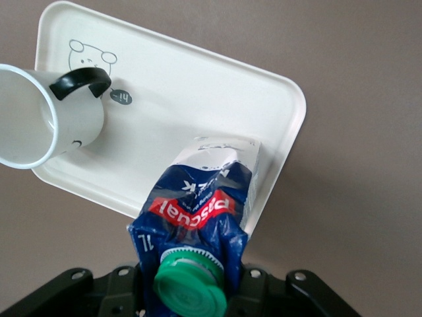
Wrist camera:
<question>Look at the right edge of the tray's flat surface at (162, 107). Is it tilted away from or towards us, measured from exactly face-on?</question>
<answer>towards</answer>
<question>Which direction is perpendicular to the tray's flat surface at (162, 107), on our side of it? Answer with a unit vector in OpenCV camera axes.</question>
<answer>x=-0.16, y=0.28, z=-0.95</answer>
